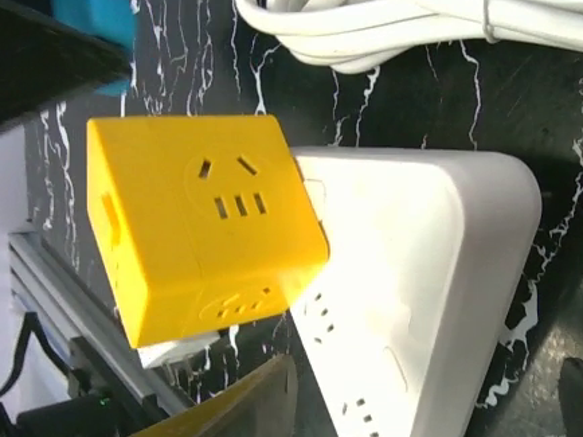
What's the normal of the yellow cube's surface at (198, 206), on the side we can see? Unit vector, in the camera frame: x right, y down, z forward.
(0.30, -0.48, -0.83)

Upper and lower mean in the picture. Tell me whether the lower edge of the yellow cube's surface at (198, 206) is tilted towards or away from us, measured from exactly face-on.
Towards

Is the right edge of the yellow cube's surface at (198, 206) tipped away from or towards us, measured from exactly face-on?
Away

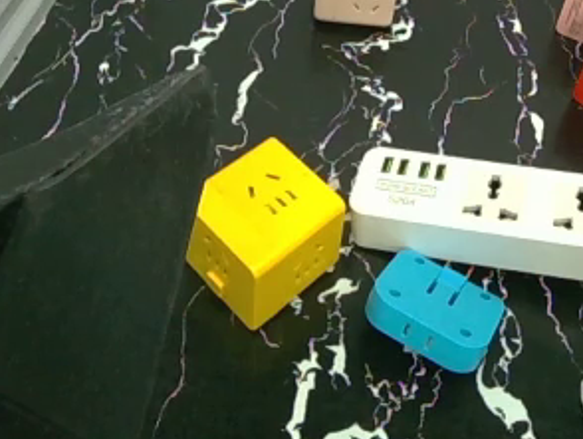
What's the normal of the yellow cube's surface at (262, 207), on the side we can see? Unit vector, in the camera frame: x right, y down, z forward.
(0.04, -0.54, -0.84)

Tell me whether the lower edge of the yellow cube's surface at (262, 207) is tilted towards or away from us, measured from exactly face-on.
Towards

